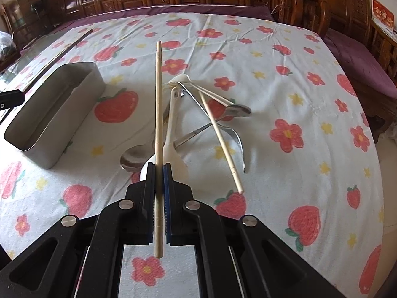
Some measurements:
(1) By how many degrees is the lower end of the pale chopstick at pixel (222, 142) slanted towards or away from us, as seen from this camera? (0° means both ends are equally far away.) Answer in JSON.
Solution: {"direction": "towards", "degrees": 30}
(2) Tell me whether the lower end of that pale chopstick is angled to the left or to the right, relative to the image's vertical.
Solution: Right.
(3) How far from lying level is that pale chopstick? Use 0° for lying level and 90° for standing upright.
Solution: 2 deg.
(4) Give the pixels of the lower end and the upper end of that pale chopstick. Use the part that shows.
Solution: (242, 193) and (199, 91)
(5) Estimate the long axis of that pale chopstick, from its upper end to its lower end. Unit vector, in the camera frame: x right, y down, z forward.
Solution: (0.29, 0.83, -0.47)
